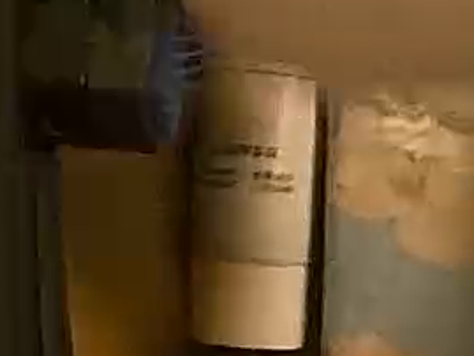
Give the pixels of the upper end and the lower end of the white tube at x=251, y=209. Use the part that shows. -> x=263, y=68 and x=239, y=348
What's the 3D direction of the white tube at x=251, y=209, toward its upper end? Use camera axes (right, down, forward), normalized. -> (0.10, -0.99, 0.02)
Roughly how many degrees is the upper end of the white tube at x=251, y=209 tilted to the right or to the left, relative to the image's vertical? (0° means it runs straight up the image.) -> 5° to the right
